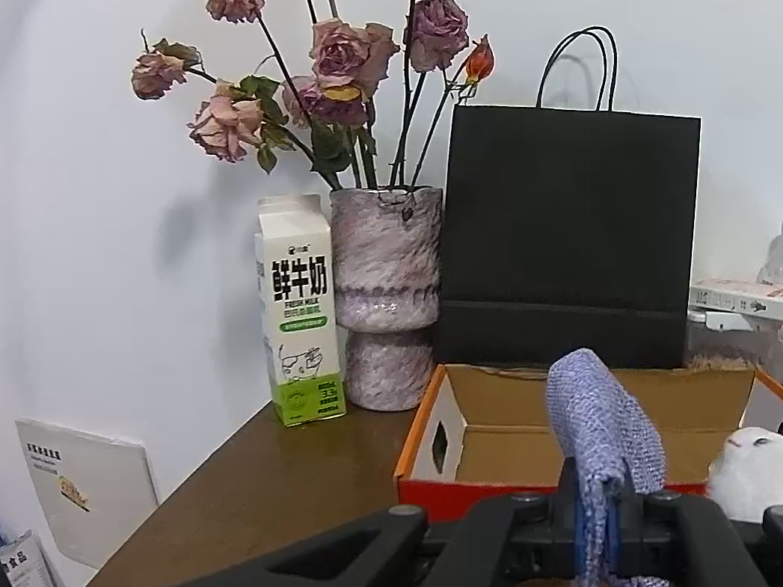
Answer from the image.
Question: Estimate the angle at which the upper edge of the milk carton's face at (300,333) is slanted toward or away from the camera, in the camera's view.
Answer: 13 deg toward the camera

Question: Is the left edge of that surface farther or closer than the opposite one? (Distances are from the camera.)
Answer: closer

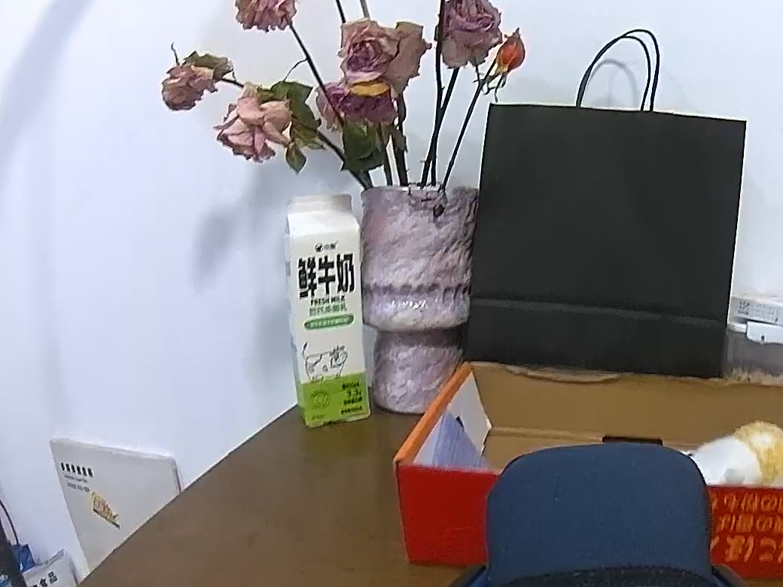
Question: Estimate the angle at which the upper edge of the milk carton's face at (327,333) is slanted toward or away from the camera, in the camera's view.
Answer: 10 deg toward the camera

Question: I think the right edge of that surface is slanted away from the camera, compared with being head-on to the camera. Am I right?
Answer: yes

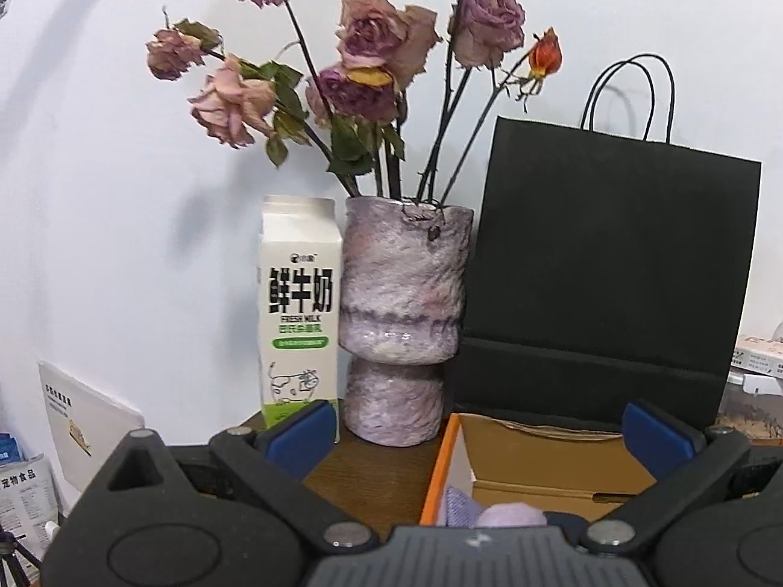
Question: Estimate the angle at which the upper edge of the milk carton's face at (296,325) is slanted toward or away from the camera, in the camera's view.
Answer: 14 deg toward the camera

